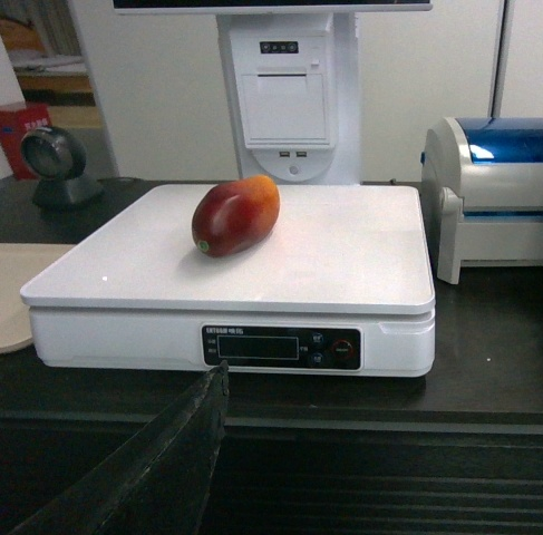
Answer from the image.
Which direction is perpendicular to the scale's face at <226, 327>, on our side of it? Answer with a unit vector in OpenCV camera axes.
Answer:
(-0.25, 0.28, -0.93)
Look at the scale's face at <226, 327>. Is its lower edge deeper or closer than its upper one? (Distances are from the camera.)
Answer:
deeper
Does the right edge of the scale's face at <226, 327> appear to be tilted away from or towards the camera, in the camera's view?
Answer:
towards
